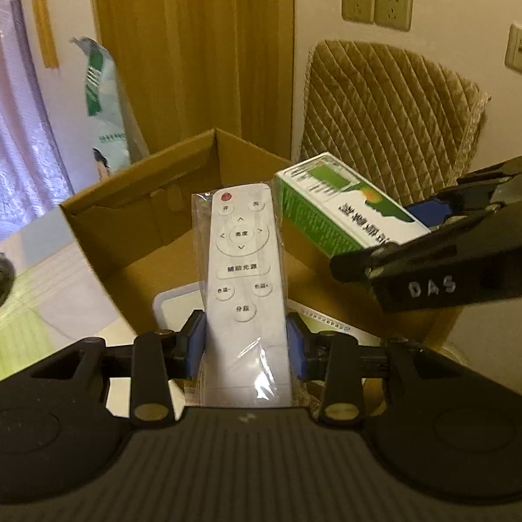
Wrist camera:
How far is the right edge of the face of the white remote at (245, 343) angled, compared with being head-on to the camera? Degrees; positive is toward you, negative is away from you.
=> 6
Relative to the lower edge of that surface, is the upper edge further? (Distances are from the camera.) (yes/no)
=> Yes.
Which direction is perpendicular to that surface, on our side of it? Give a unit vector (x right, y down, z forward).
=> [-0.06, -0.53, -0.85]
